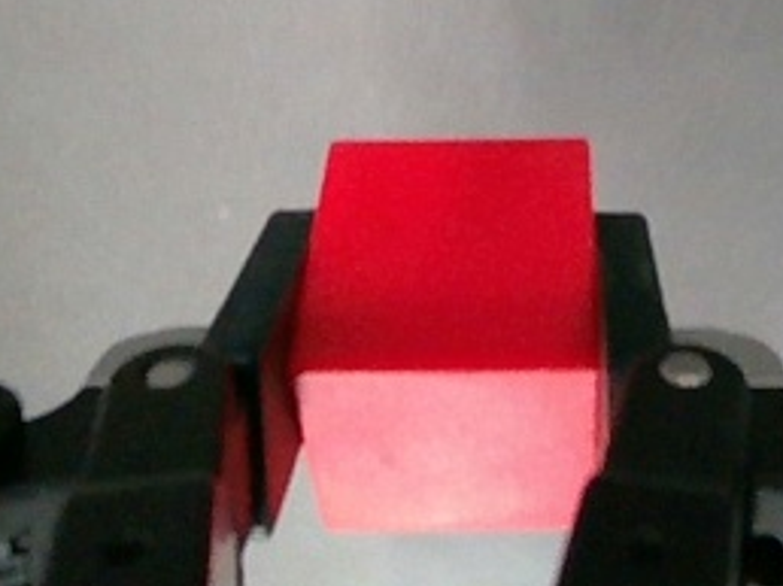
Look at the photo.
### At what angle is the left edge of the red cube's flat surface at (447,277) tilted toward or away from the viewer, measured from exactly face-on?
4° away from the viewer

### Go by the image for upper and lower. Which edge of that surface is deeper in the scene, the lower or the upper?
the upper edge

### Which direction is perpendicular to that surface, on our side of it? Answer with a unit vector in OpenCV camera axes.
[-0.09, -0.54, -0.84]

